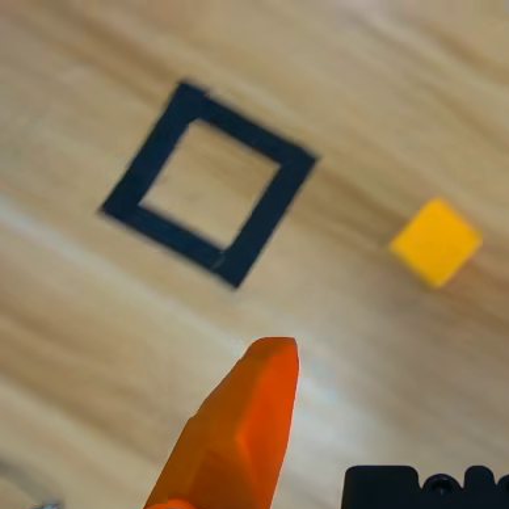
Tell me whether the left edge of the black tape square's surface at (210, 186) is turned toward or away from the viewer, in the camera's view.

Away

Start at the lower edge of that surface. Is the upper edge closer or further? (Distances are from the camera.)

Further

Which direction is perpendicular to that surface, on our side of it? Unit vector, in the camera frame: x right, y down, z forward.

[-0.24, -0.16, -0.96]

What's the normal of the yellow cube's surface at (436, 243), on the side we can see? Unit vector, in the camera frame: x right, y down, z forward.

[-0.24, -0.17, -0.96]

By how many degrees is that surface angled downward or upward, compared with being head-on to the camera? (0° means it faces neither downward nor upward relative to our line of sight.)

Up by 11 deg

